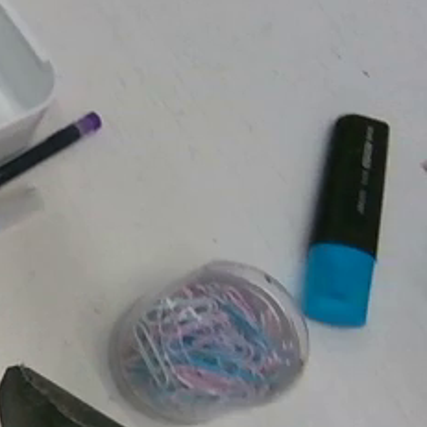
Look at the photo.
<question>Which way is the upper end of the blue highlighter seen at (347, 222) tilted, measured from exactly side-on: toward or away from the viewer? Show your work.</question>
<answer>Ends: upper (366, 115); lower (329, 324)
Axis, lower to upper (right, down, forward): [0.16, -0.84, 0.52]
Result: Away from the viewer</answer>
